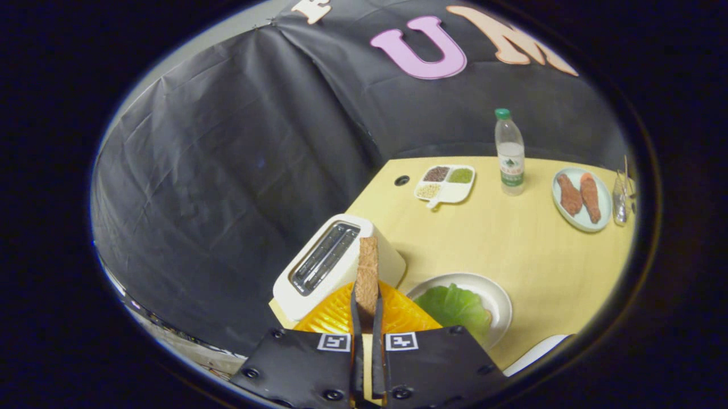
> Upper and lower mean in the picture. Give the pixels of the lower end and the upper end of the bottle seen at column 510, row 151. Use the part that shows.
column 511, row 195 and column 502, row 108
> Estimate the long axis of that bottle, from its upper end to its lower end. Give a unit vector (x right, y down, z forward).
[0.43, 0.74, 0.52]
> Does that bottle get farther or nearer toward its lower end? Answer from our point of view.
Farther
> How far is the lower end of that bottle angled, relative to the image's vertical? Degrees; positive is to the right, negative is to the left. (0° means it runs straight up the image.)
6
